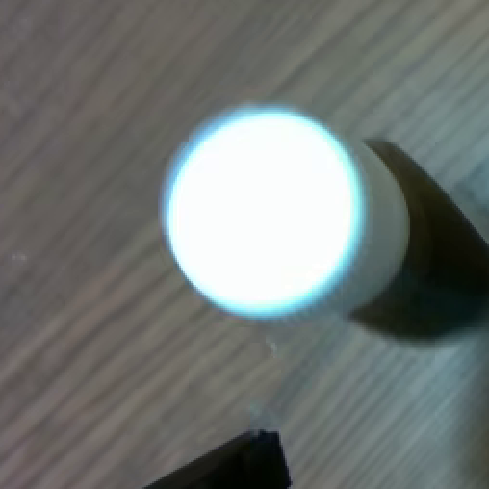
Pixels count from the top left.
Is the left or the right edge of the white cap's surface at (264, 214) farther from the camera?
Left
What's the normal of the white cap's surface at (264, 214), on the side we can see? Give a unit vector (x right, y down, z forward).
(-0.52, 0.02, -0.86)
